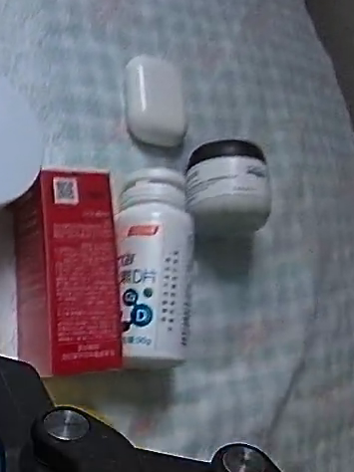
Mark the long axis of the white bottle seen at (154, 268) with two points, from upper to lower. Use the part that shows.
(148, 168) and (154, 368)
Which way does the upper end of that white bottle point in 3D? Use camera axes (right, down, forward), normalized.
[-0.08, -0.94, 0.33]
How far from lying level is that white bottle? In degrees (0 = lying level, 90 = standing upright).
5 deg.
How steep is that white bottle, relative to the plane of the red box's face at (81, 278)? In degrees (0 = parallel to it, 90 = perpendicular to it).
6 deg.
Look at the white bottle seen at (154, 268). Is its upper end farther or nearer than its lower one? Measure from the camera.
Farther.
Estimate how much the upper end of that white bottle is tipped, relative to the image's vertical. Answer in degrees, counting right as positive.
-2
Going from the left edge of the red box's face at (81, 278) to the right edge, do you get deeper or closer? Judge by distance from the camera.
Deeper.
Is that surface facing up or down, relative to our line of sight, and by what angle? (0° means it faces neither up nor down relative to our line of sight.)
Up by 9 deg.
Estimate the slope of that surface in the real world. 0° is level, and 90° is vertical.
4 deg.
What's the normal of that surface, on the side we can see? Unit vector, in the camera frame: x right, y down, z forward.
[0.59, -0.20, -0.78]
